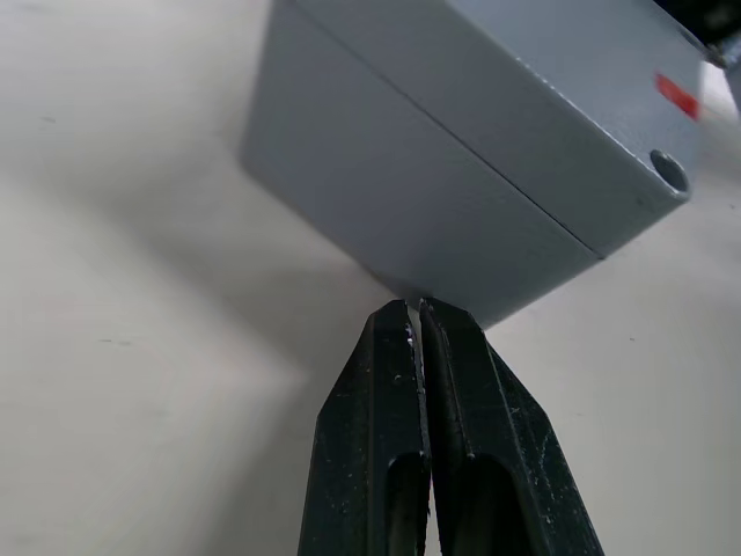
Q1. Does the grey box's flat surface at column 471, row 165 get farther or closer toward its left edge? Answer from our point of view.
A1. farther

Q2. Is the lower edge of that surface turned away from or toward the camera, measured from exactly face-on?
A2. away

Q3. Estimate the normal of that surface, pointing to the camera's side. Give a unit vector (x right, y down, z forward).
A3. (-0.46, 0.59, -0.67)

